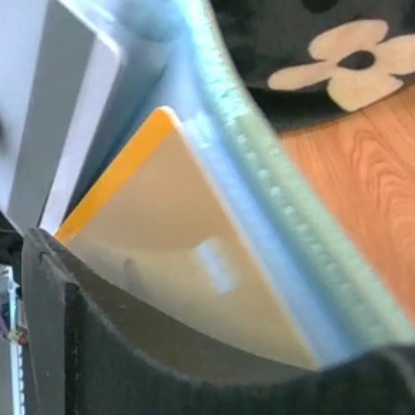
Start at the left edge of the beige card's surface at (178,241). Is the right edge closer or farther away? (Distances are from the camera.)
Closer
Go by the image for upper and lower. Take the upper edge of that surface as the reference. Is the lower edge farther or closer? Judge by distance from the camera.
Farther
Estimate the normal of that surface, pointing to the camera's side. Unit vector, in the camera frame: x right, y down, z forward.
(-0.74, 0.23, -0.63)
